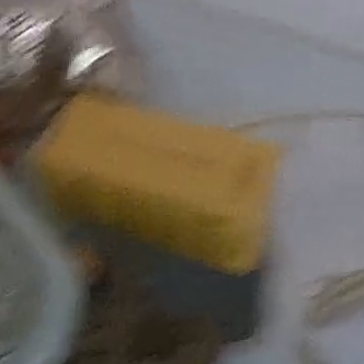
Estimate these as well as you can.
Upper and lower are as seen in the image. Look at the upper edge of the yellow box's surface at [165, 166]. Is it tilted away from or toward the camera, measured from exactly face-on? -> away from the camera
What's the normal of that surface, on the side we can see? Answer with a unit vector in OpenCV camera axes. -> [0.00, -0.57, -0.82]
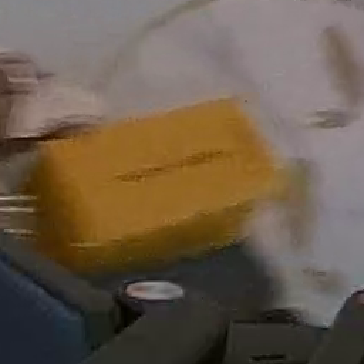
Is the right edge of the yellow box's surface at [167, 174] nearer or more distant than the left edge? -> more distant
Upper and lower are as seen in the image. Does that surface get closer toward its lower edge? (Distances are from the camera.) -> yep
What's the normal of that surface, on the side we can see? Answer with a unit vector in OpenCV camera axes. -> [0.49, -0.49, -0.72]
